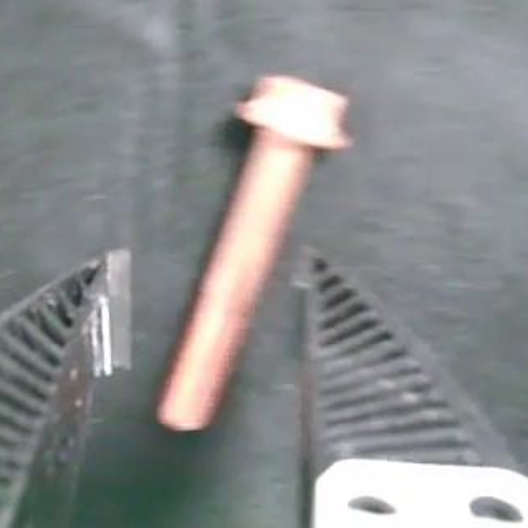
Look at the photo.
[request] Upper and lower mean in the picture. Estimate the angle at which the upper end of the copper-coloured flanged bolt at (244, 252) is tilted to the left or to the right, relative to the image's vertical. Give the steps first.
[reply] Ends: upper (305, 81); lower (181, 433)
Result: Right by 19 degrees.
